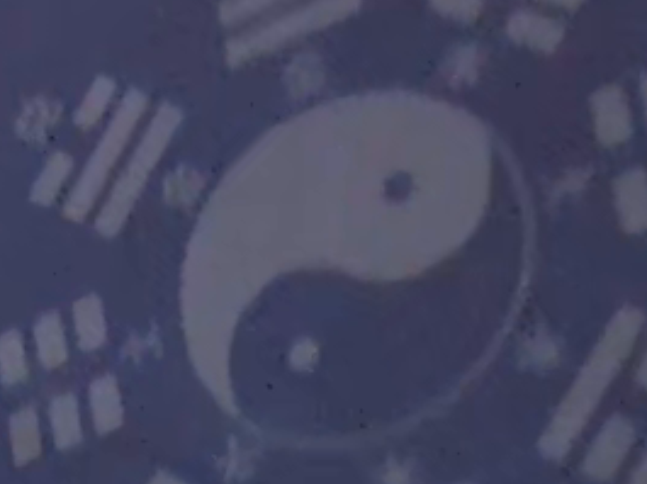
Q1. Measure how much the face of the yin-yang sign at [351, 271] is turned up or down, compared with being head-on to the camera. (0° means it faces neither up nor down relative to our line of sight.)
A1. 32 degrees up

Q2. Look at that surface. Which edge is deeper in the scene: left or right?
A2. Left

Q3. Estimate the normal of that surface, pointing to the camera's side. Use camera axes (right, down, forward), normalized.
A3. x=-0.23, y=-0.54, z=-0.81

